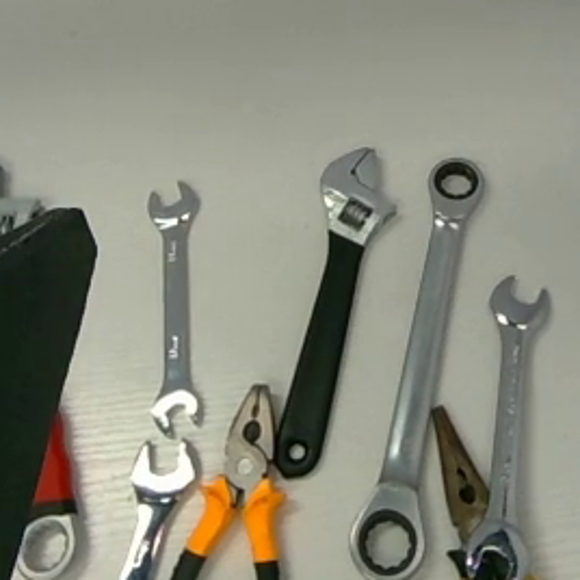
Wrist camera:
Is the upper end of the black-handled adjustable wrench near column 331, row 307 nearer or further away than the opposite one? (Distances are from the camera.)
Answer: Further away.
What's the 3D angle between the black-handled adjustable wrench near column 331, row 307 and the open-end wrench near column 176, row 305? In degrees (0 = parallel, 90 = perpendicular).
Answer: 19 degrees.
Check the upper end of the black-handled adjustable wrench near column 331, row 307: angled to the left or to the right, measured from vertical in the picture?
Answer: Right.
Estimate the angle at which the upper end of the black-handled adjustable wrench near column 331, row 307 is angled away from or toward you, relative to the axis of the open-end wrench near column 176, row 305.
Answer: 4 degrees toward.
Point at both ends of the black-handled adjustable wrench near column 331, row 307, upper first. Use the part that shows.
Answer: column 367, row 147 and column 293, row 479
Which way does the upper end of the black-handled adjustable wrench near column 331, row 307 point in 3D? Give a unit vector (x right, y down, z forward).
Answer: x=0.23, y=-0.92, z=0.33
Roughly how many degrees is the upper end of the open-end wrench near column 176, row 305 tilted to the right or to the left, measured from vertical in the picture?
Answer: 1 degree left.
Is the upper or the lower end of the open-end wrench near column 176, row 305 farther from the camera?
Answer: Upper.
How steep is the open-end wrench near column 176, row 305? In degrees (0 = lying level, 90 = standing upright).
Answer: 0 degrees.
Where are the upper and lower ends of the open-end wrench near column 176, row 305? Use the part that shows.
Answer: column 175, row 182 and column 177, row 435
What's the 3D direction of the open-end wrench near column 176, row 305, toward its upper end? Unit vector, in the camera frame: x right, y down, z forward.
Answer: x=-0.09, y=-0.91, z=0.40
